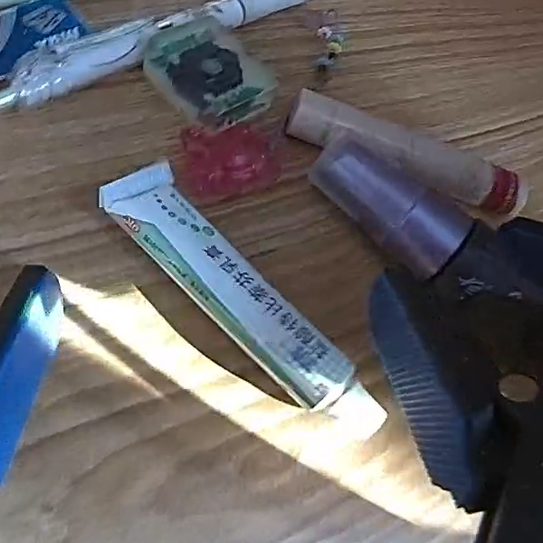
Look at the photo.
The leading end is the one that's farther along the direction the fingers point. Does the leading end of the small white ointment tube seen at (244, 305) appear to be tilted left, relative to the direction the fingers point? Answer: yes
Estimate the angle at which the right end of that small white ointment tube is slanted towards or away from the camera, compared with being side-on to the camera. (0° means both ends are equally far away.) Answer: towards the camera by 5°
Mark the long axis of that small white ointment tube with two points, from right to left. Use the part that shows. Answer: (376, 430) and (116, 173)
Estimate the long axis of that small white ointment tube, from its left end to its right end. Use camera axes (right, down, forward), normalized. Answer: [0.71, 0.70, -0.09]
